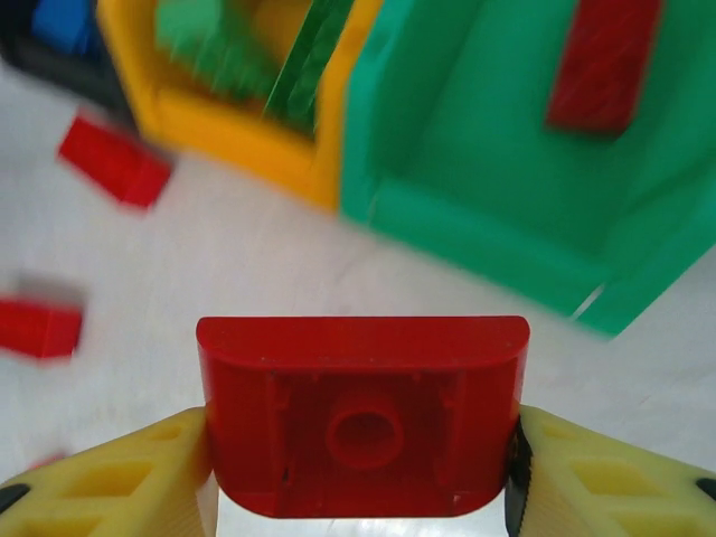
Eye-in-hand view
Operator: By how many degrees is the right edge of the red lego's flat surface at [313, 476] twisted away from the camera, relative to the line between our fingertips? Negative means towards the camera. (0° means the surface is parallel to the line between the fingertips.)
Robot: 0
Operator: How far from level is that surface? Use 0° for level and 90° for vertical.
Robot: 29°
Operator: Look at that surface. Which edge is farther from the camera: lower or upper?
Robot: the lower edge
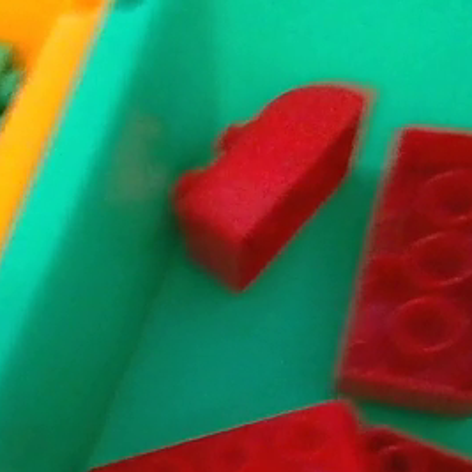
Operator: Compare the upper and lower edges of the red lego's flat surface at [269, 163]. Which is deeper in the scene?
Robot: the upper edge
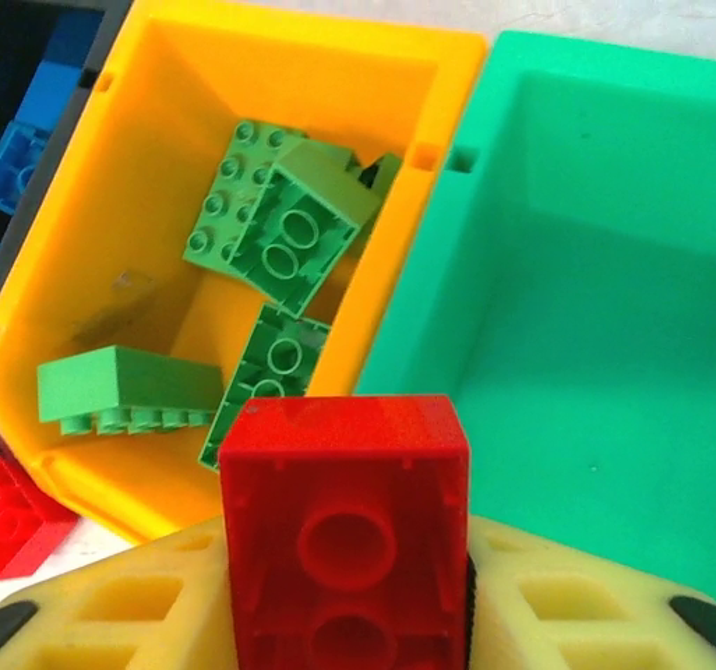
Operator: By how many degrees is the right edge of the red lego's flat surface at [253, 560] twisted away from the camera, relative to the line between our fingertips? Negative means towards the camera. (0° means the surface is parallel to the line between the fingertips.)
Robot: 0
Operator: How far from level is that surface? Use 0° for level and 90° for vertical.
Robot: 29°
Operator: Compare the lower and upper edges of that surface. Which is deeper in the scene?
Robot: the lower edge
